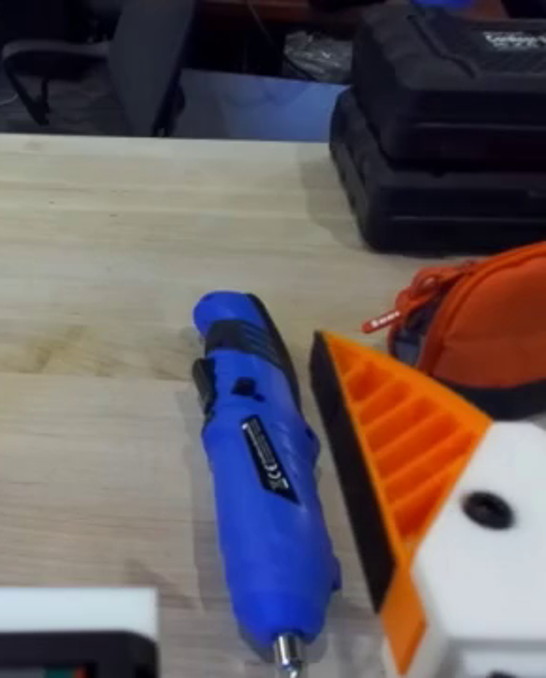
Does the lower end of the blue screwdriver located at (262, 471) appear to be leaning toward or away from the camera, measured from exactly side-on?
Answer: toward
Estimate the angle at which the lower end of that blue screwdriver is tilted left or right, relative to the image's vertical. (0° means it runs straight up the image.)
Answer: right by 9 degrees
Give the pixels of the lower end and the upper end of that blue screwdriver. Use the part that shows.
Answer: (294, 677) and (233, 289)
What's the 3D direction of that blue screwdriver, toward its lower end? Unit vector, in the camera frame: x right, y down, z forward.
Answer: x=0.13, y=0.66, z=-0.74
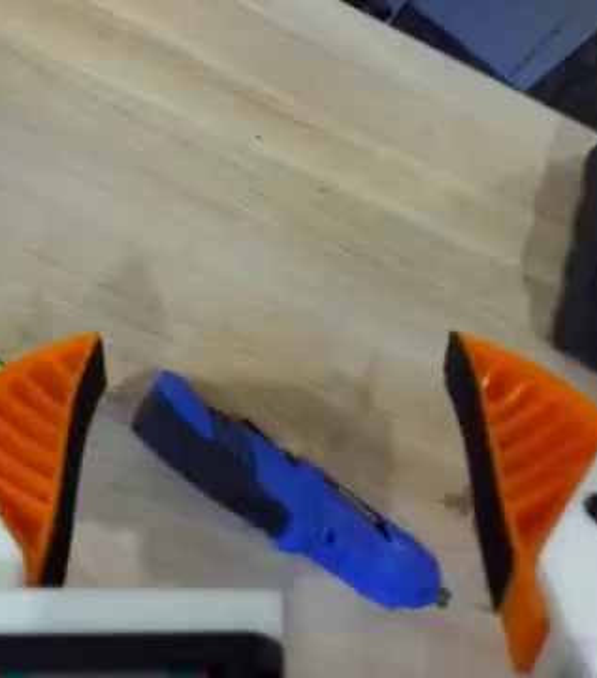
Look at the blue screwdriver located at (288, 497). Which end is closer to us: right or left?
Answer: left
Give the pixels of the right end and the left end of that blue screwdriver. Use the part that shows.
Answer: (445, 604) and (141, 399)
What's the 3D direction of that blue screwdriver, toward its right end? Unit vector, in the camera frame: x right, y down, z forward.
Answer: x=0.78, y=0.58, z=0.24
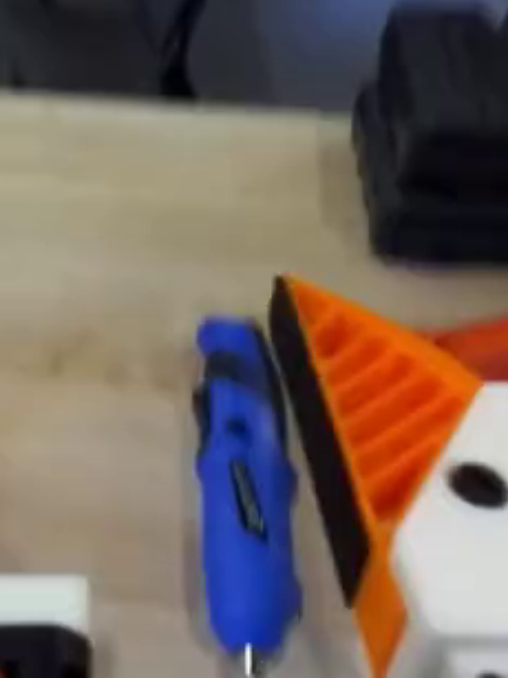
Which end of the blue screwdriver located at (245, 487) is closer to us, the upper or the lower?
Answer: lower
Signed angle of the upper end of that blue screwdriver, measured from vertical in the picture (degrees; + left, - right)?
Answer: 4
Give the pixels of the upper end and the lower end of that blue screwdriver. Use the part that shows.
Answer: (233, 317) and (258, 676)
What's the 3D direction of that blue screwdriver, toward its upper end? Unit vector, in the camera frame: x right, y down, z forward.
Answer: x=-0.06, y=-0.78, z=0.63
